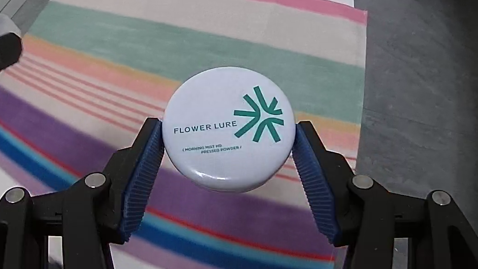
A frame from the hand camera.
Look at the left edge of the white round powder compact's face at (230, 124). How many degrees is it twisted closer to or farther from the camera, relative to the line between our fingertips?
2° farther from the camera
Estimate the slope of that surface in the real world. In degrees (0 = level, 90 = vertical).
2°
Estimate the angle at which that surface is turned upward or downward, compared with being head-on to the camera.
21° upward
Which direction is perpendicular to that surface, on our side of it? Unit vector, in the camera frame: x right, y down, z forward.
(0.01, -0.32, -0.95)
